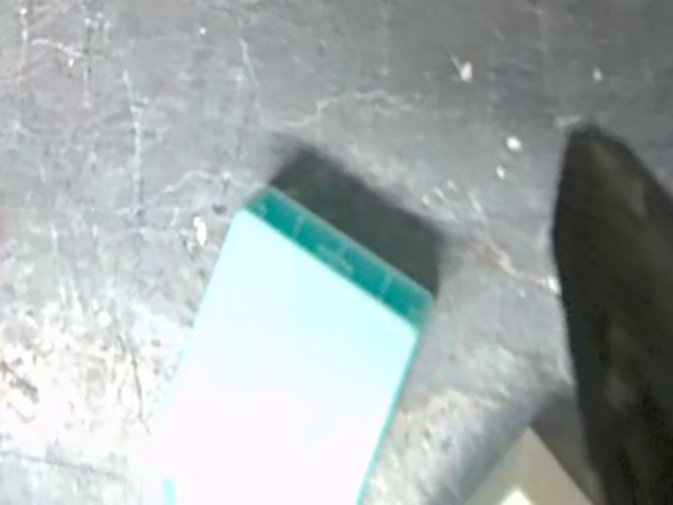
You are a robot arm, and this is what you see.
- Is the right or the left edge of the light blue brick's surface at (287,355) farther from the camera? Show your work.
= Normal (right, down, forward): [-0.25, 0.26, -0.93]
Result: the left edge
